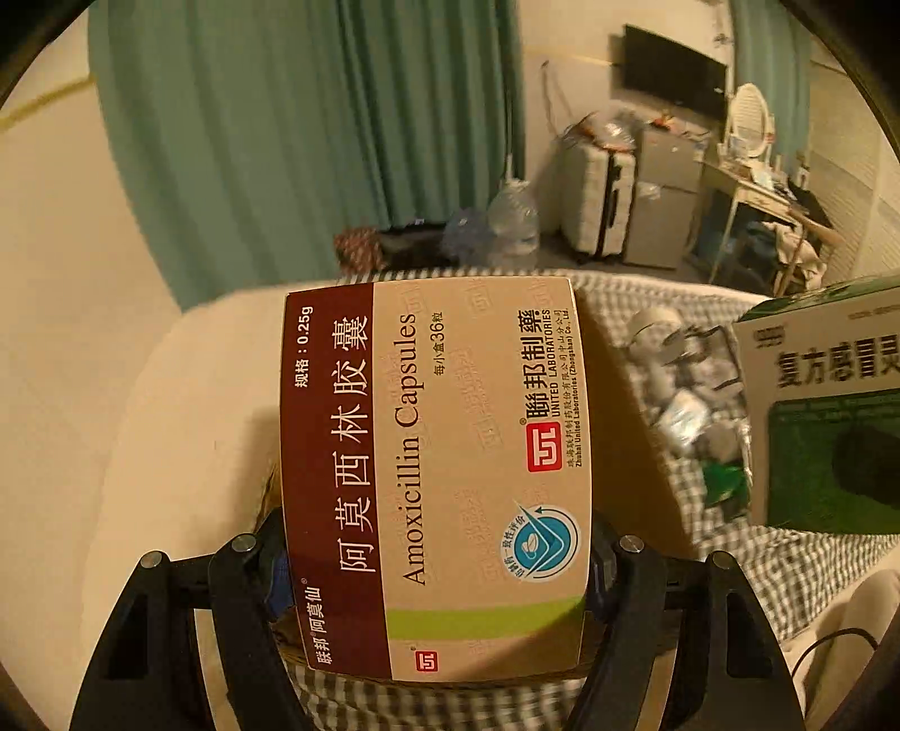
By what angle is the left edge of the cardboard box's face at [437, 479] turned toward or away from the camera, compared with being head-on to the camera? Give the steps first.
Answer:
Normal (right, down, forward): x=-0.02, y=-0.24, z=-0.97
Result: 3° away from the camera
